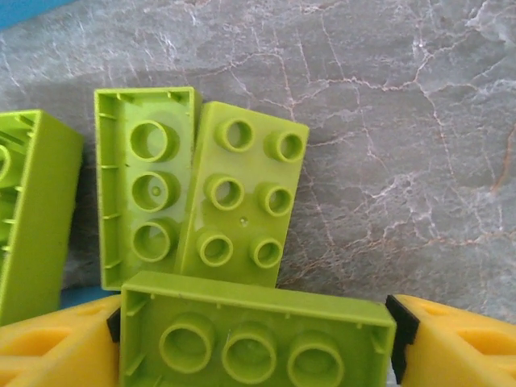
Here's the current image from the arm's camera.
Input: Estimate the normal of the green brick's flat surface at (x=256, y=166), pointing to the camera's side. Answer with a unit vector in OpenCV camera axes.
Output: x=0.31, y=0.13, z=-0.94
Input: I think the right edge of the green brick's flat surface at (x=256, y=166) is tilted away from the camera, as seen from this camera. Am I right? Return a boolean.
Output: true
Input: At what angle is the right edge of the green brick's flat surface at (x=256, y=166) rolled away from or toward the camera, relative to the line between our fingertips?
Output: 19 degrees away
